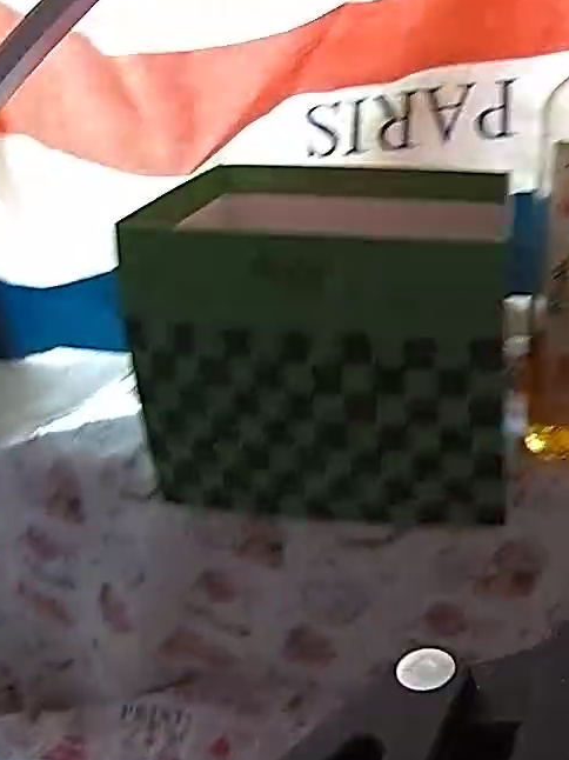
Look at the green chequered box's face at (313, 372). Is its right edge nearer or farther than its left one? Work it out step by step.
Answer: Normal (right, down, forward): [-0.29, 0.46, -0.84]
Result: Nearer
